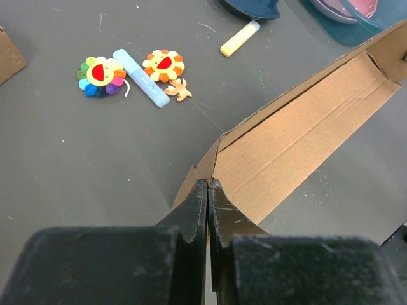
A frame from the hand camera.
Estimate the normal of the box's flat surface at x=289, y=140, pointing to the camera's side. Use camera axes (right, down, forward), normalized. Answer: (0.23, -0.34, -0.91)
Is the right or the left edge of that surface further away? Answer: Right
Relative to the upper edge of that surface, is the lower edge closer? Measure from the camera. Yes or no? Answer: Yes
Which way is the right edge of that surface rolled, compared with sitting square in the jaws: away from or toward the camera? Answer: Away
